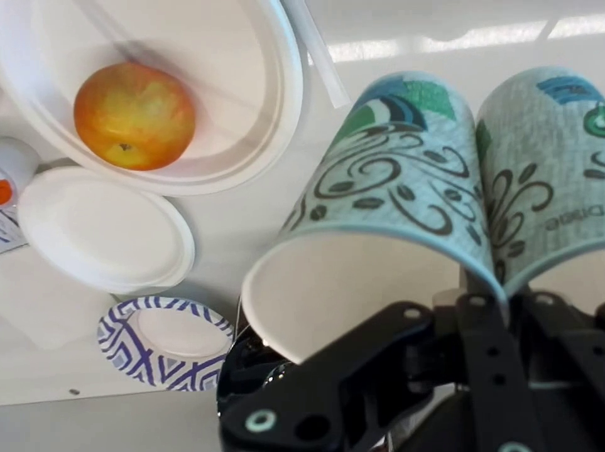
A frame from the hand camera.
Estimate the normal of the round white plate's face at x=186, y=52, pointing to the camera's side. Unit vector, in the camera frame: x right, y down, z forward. x=-0.16, y=0.60, z=-0.79
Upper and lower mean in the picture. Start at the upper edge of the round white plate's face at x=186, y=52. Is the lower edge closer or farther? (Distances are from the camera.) farther
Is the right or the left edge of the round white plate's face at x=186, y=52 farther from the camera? left
